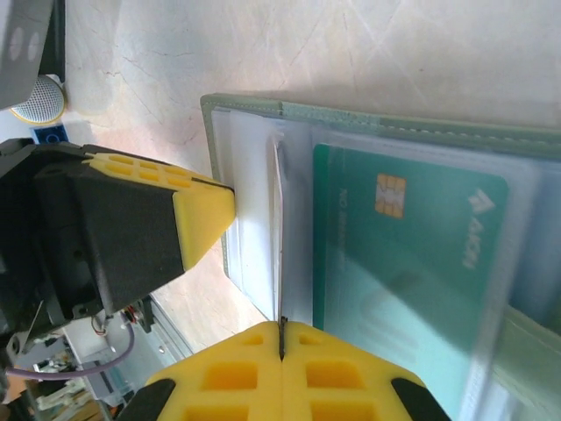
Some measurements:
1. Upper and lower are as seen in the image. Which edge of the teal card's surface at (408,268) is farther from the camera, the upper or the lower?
Lower.
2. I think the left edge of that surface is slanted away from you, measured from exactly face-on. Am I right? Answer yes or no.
Yes.
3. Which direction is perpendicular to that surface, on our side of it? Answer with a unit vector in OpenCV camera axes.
(-0.78, 0.26, -0.57)
